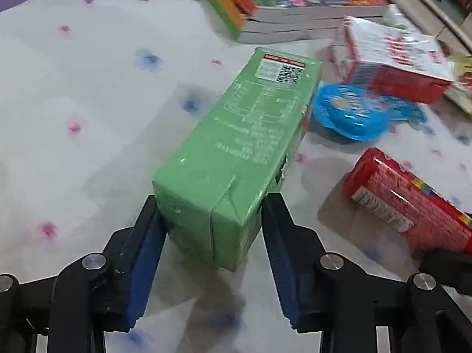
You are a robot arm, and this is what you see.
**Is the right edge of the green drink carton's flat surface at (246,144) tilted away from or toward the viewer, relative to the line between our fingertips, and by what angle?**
1° toward the viewer.

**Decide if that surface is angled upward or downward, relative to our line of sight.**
Upward.

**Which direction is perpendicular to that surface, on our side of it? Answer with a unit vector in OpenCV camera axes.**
(0.06, -0.56, -0.82)

